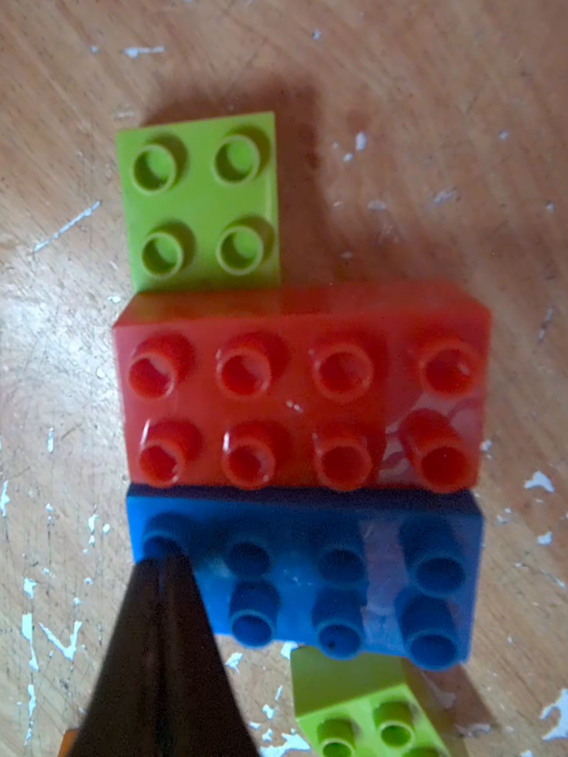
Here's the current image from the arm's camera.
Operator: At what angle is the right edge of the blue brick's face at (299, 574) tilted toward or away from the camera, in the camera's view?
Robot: 4 degrees away
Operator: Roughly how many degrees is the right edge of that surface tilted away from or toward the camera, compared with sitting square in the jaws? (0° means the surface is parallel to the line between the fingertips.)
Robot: 9 degrees toward
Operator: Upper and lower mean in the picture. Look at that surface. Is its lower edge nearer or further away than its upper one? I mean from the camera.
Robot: further away
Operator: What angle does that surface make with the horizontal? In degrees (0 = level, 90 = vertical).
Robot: 1 degree
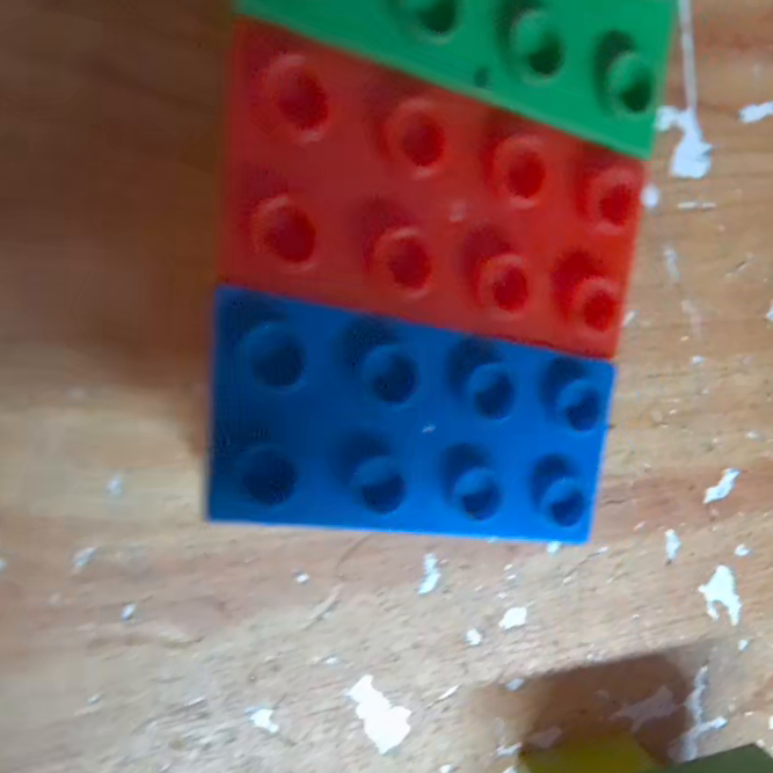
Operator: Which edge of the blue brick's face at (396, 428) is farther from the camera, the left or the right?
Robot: right
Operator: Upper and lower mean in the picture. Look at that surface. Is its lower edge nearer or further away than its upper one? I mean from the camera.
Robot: further away
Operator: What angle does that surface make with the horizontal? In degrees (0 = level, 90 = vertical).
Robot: 1 degree
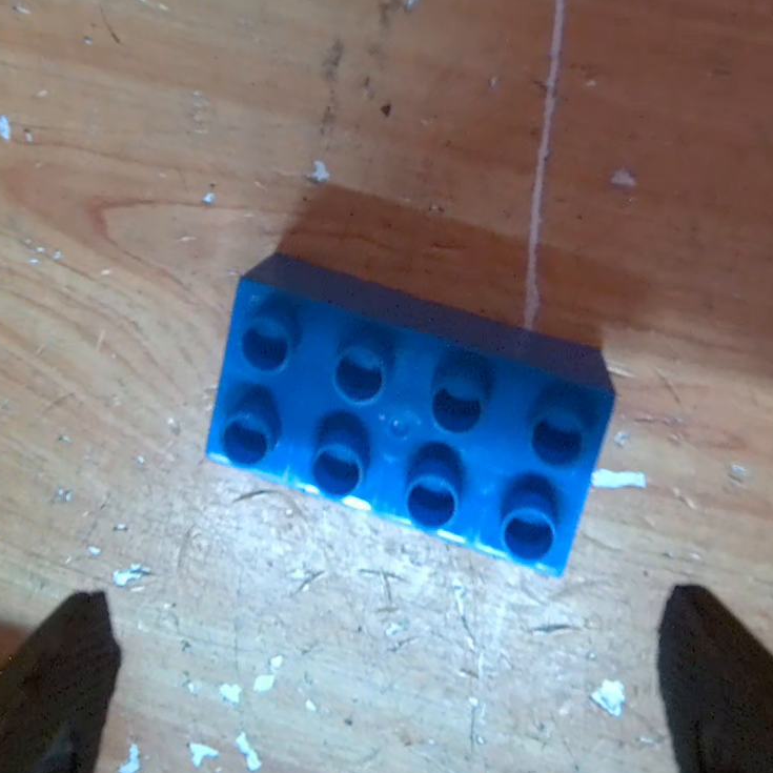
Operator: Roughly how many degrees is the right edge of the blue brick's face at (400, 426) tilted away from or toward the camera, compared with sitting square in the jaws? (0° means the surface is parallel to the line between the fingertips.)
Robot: 7 degrees toward
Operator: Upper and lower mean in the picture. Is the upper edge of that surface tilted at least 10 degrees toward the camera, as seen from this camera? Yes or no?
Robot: yes
